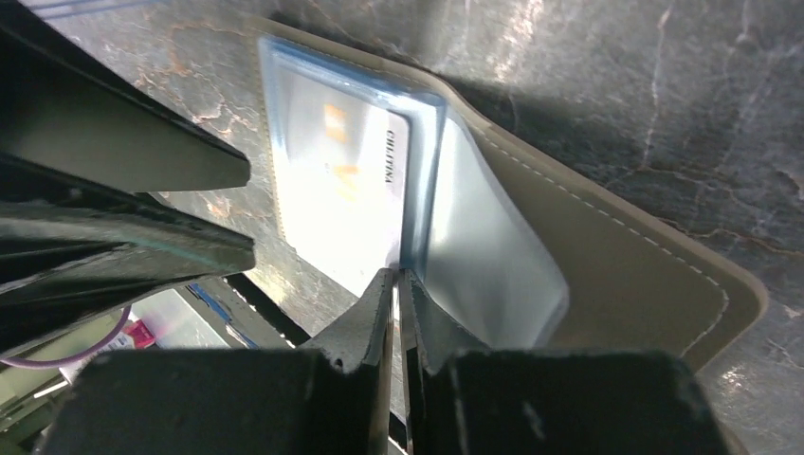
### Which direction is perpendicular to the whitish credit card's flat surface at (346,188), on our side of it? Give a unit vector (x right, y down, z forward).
x=-0.67, y=0.44, z=-0.60

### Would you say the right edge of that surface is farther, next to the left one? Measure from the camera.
No.

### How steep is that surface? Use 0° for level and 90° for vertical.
5 degrees.

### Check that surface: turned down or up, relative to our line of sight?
Down.

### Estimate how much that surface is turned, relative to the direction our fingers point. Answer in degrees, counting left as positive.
43

